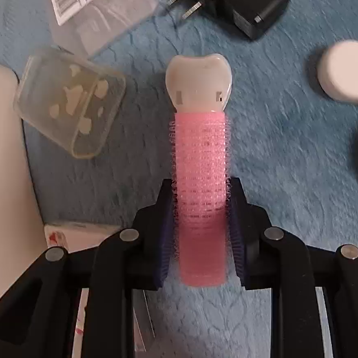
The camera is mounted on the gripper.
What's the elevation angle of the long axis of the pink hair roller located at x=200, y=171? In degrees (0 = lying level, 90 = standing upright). 2°
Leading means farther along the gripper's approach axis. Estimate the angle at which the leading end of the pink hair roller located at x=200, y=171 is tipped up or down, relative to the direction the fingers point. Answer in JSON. {"direction": "up", "degrees": 72}
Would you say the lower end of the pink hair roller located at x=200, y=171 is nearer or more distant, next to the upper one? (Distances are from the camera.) more distant
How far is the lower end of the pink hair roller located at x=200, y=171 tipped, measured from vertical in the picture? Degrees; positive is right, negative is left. 0
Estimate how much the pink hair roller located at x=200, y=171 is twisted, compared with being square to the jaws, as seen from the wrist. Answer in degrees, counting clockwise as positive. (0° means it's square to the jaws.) -1
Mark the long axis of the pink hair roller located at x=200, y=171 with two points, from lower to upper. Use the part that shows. x=201, y=286 and x=199, y=54
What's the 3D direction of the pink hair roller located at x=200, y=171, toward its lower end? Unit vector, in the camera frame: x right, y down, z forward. (0.01, 0.98, 0.18)
